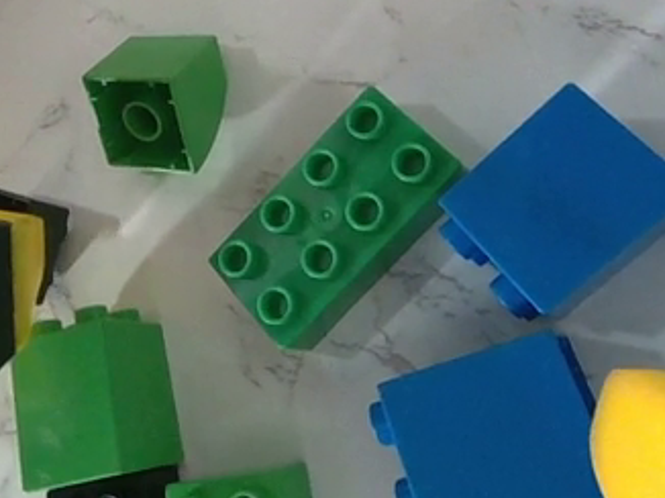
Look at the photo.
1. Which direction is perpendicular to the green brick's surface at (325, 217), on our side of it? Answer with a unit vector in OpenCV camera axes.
[-0.32, -0.11, -0.94]
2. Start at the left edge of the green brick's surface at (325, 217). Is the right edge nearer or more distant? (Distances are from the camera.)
nearer
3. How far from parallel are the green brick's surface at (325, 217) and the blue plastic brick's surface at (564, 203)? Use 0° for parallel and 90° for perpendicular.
1°
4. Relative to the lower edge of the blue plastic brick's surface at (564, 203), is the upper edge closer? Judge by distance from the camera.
no
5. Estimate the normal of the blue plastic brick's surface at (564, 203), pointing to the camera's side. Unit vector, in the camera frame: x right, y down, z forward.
[-0.32, -0.12, -0.94]
